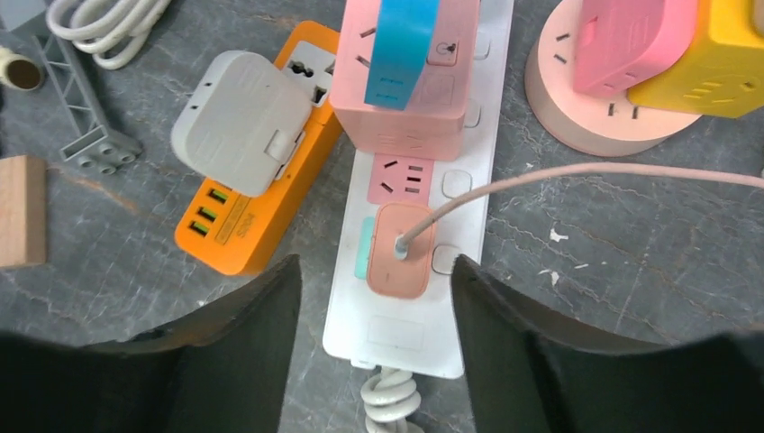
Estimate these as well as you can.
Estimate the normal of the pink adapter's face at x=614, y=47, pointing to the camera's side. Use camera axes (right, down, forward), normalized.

[-0.97, -0.17, -0.19]

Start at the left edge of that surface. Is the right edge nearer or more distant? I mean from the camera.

nearer

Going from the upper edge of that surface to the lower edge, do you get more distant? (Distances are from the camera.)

no

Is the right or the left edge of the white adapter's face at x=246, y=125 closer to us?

left

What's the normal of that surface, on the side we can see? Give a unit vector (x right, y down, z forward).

[0.71, 0.34, -0.62]

